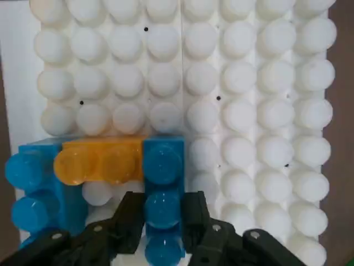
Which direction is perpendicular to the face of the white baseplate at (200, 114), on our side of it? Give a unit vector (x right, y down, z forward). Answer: [-0.03, 0.09, -1.00]
